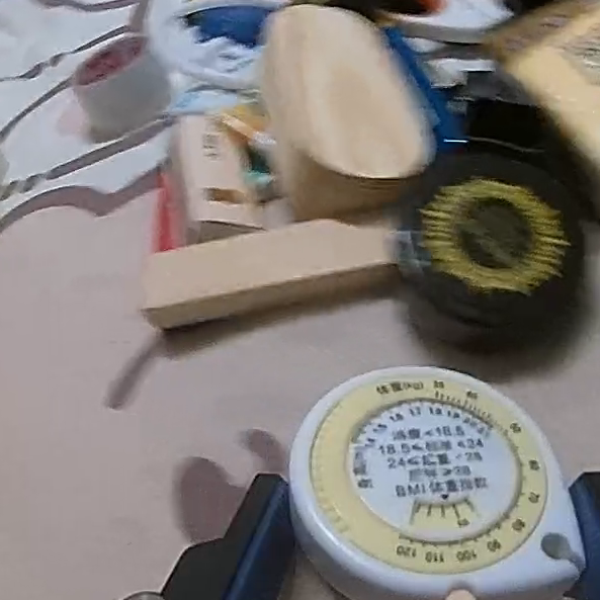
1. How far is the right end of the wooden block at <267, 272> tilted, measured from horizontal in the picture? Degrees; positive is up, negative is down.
11
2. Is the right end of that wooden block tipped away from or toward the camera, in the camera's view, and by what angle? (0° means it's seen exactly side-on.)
Toward the camera by 6°
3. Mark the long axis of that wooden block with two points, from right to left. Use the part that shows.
<397, 248> and <139, 298>
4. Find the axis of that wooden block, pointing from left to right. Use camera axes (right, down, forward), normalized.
x=0.98, y=-0.18, z=-0.06
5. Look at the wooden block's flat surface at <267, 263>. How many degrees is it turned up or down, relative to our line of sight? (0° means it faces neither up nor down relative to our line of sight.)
Up by 30°
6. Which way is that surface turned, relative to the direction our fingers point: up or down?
Up
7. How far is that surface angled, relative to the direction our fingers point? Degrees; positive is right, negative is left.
2
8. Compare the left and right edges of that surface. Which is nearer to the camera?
The right edge
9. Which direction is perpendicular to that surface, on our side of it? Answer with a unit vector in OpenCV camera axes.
x=-0.14, y=-0.44, z=-0.89
